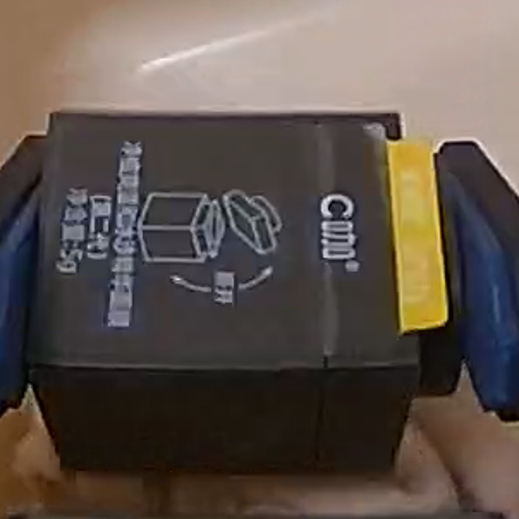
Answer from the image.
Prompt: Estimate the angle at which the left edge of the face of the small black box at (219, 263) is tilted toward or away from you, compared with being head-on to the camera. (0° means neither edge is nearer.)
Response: Away by 2°

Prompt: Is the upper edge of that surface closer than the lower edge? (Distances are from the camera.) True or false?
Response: False

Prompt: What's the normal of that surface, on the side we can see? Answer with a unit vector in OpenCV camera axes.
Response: (0.00, -0.50, -0.87)

